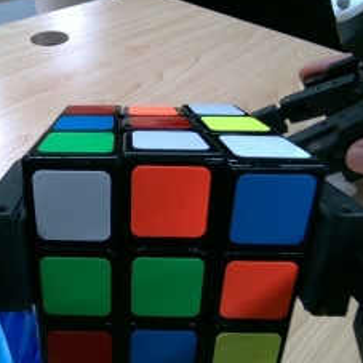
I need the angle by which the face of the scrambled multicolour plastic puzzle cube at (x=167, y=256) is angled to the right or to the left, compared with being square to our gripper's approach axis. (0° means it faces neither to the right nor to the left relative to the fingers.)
2° left
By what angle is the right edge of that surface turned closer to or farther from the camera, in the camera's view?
6° farther
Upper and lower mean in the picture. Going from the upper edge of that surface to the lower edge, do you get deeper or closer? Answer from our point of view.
Deeper
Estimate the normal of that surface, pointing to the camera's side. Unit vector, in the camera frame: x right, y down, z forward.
[0.13, 0.32, -0.94]
